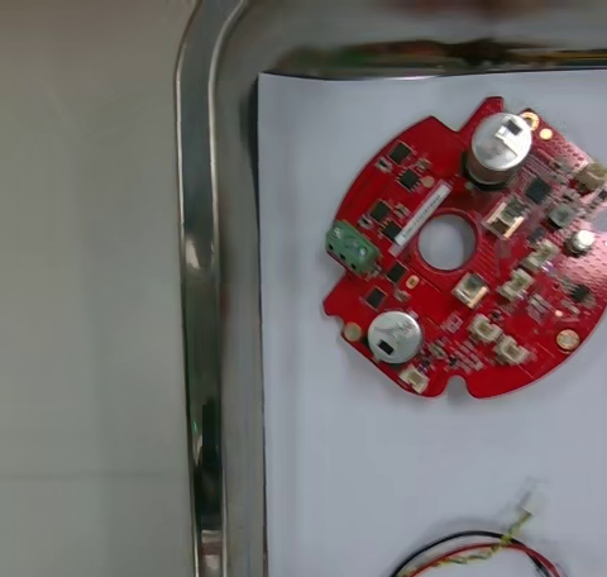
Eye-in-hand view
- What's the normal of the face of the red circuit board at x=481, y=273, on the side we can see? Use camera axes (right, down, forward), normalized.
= x=-0.18, y=-0.10, z=-0.98
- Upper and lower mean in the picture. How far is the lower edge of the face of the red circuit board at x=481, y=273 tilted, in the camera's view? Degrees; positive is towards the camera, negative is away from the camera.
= 7
